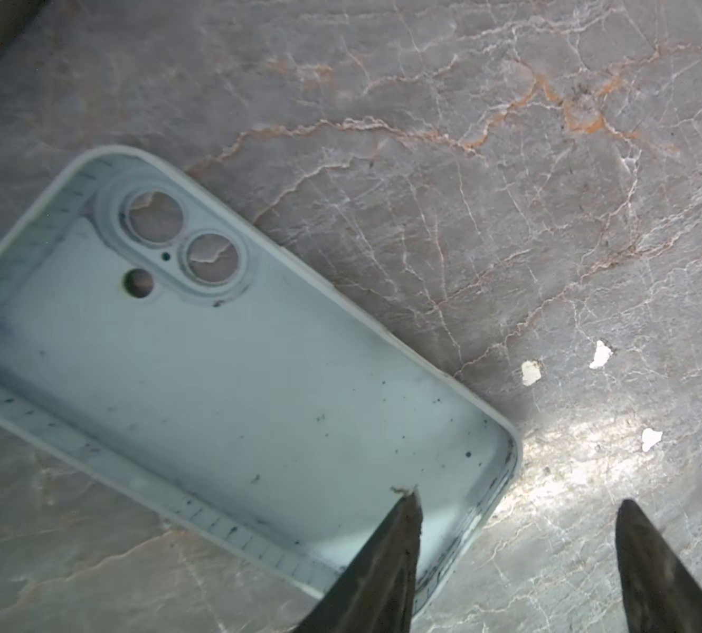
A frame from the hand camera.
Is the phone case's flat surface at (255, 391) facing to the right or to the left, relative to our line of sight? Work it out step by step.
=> Normal (right, down, forward): x=-0.19, y=0.03, z=-0.98
Result: Left.
